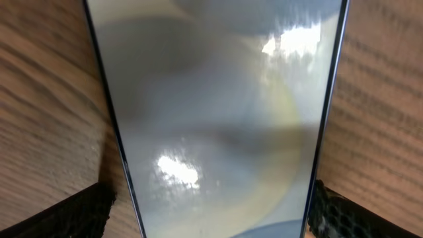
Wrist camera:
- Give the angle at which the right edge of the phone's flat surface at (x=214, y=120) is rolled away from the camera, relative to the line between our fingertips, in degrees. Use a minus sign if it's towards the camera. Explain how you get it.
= Normal (right, down, forward): [0.02, 0.38, -0.93]
Line between the fingertips: [1.00, 0.01, 0.00]
Result: 1
